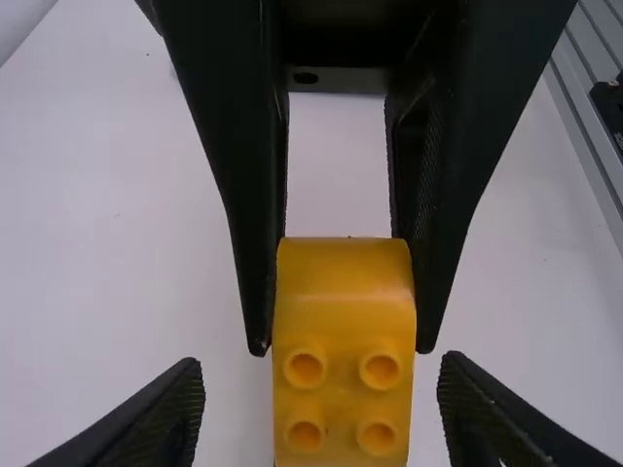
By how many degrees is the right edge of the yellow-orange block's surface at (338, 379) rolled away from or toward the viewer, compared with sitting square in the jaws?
0°

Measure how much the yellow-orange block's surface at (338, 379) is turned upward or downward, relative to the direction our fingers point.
up by 19°

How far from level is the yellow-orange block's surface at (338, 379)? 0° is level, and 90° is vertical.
40°

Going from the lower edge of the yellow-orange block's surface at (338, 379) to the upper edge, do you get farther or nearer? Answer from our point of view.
nearer

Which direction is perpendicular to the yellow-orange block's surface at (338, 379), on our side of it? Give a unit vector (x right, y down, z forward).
(-0.02, 0.12, -0.99)

